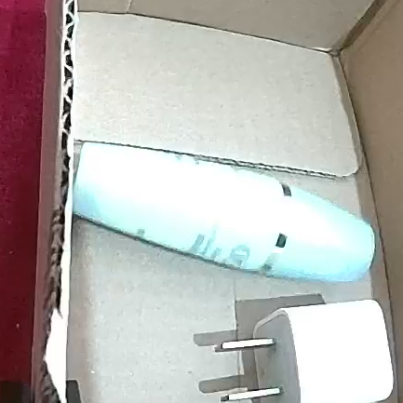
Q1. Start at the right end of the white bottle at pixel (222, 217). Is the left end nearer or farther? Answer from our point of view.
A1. Nearer

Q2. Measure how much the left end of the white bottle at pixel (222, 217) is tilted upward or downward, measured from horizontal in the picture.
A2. Upward by 17°

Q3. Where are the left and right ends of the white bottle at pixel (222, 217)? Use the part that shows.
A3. (72, 174) and (370, 264)

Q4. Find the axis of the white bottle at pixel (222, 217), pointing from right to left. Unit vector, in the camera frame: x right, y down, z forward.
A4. x=-0.93, y=-0.27, z=-0.25

